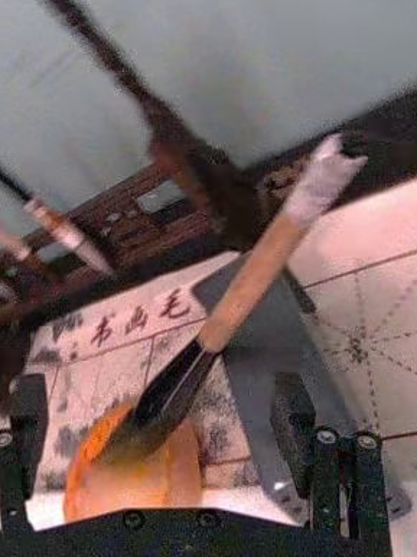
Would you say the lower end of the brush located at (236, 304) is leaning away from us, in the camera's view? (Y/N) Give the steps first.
Ends: lower (113, 474); upper (355, 136)
Axis, upper to lower (right, down, forward): [-0.43, 0.66, 0.62]
Result: Y

